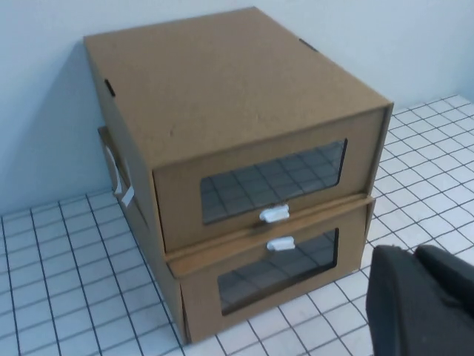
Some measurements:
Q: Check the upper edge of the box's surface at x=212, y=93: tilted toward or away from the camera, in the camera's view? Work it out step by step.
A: Normal (right, down, forward): x=0.00, y=-0.76, z=-0.64
Result: away
